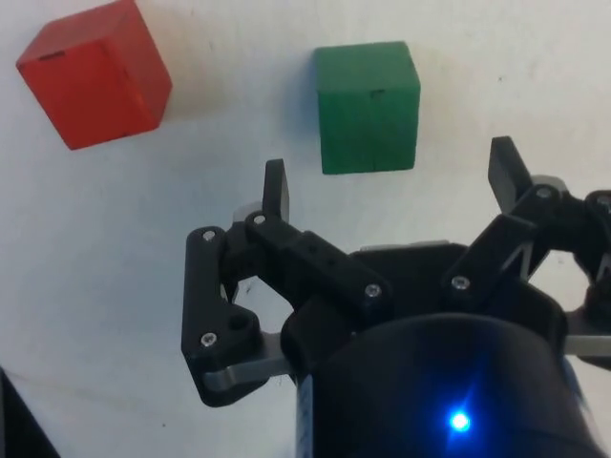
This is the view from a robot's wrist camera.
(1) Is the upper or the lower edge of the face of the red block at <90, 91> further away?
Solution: Lower
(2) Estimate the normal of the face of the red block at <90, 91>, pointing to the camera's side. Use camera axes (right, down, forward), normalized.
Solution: x=0.02, y=0.67, z=-0.75
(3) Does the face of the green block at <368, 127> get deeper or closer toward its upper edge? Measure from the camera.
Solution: Closer
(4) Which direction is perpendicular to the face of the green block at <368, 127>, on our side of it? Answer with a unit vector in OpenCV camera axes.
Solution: x=-0.01, y=0.64, z=-0.77
